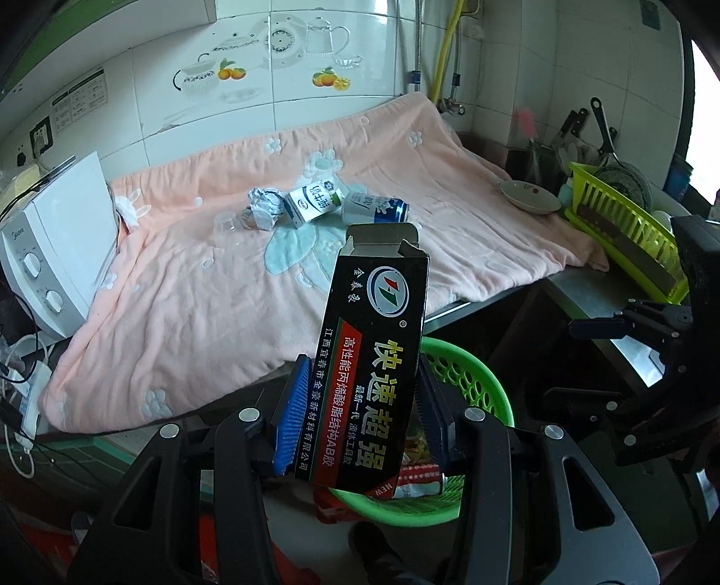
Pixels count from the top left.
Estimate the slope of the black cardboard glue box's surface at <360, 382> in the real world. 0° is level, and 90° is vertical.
27 deg.
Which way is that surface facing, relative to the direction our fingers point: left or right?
Left.
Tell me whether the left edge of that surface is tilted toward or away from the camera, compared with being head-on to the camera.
Away.
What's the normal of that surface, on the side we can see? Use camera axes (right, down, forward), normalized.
x=-0.19, y=-0.35, z=-0.92
